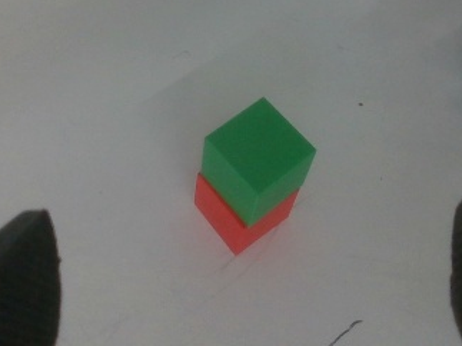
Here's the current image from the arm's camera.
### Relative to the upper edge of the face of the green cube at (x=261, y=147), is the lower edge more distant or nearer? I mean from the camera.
nearer

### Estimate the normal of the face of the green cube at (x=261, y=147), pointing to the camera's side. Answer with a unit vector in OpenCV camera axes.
x=0.06, y=-0.43, z=-0.90

